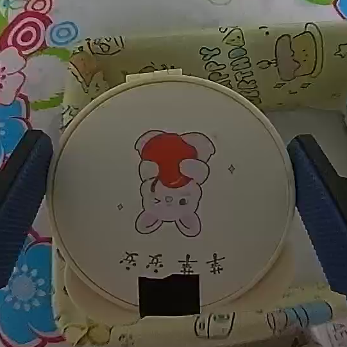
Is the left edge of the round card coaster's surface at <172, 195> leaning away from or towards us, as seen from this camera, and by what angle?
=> Away from us by 2 degrees
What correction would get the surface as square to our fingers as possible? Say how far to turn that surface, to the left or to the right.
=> Turn it to the right by 5 degrees
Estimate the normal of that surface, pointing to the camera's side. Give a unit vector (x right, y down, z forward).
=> x=-0.03, y=-0.02, z=-1.00
